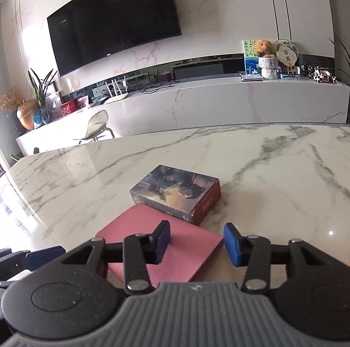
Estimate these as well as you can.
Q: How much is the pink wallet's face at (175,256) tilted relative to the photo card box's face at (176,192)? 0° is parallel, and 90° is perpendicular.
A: 4 degrees.
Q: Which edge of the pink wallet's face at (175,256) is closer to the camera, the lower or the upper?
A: The lower edge.
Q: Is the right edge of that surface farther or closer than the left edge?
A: Closer.
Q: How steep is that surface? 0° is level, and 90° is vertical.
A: 4 degrees.
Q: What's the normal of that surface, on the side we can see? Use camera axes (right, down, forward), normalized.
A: [-0.17, -0.83, -0.53]
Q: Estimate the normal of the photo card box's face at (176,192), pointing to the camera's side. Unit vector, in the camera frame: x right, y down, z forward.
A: [-0.23, -0.80, -0.55]
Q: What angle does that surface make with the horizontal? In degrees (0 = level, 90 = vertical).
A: 1 degree.
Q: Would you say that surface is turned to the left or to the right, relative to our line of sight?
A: To the left.
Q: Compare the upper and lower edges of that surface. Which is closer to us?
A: The lower edge.
